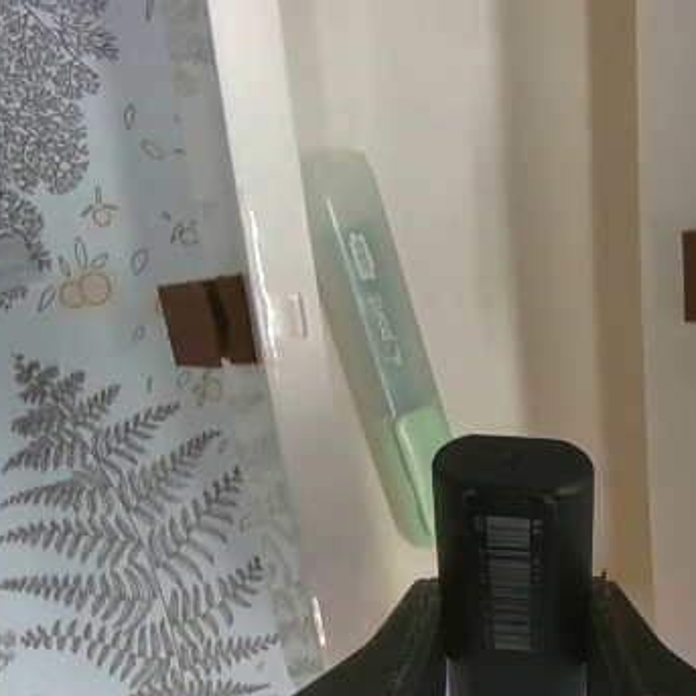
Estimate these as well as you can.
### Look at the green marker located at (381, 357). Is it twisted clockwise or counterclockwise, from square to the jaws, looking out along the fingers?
CCW

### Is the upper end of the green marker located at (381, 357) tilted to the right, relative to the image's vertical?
no

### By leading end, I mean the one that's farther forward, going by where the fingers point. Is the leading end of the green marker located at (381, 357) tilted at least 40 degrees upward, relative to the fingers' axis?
yes

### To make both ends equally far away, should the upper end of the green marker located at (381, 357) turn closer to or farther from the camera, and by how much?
turn it farther from the camera by 4 degrees

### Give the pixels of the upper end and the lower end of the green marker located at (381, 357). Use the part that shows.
(331, 148) and (427, 547)

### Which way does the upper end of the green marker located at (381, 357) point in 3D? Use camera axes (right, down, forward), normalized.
[-0.23, -0.97, -0.05]

